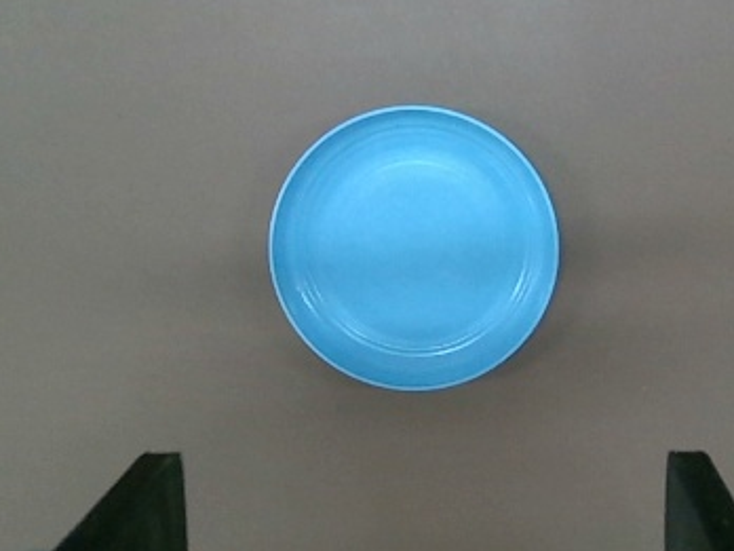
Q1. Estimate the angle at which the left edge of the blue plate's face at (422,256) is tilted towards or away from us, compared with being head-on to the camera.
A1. 3 degrees away from us

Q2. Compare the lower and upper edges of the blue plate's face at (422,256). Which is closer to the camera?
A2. the upper edge

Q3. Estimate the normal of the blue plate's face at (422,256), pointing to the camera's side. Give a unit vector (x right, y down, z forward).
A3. [-0.12, 0.23, -0.97]

